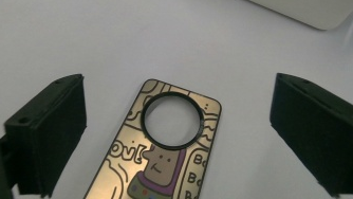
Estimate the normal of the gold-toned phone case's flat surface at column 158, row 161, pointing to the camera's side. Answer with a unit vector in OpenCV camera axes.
(0.08, -0.50, -0.86)
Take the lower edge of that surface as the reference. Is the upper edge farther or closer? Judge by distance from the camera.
farther
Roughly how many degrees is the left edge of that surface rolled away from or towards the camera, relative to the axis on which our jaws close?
0 degrees
